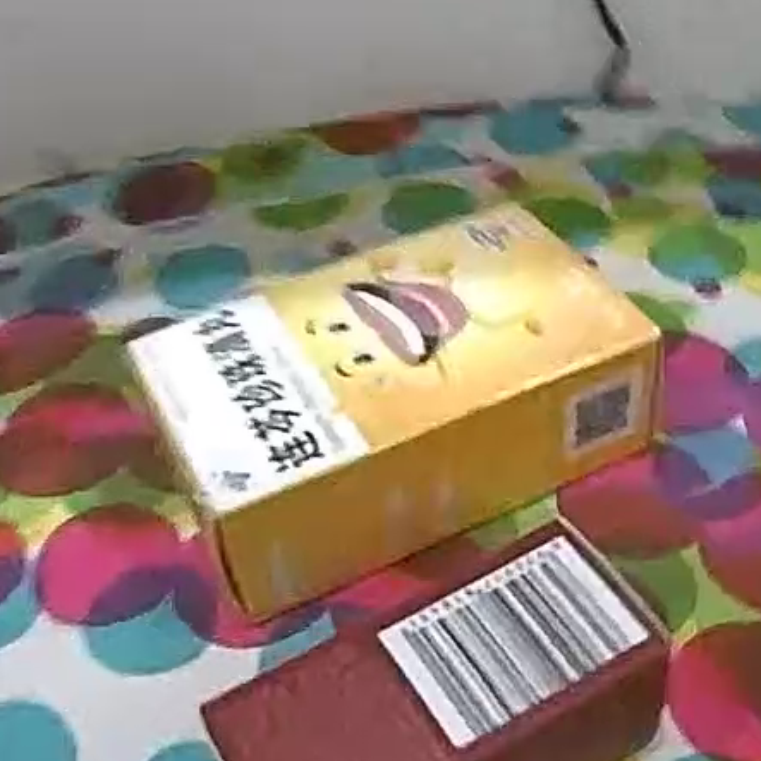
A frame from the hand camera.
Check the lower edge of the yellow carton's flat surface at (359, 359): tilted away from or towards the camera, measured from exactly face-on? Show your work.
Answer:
Normal (right, down, forward): (-0.08, -0.73, -0.68)
Result: towards the camera
